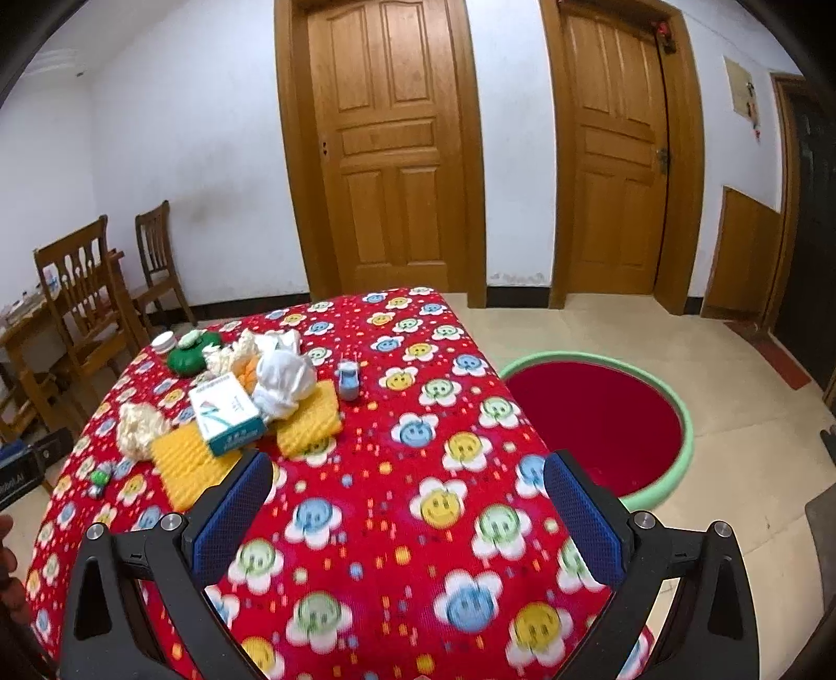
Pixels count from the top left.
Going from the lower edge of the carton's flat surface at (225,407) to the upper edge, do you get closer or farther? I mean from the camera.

farther

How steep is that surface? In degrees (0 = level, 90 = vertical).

4 degrees

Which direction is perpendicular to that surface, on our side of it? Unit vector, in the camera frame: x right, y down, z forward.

[-0.04, -0.89, -0.45]

